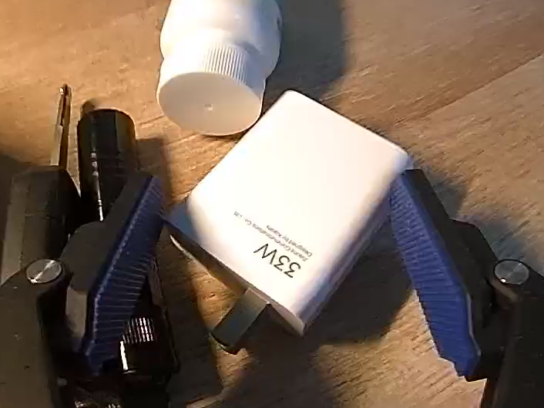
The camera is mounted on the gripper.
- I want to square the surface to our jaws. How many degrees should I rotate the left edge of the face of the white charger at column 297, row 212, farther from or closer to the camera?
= turn it 1° closer to the camera
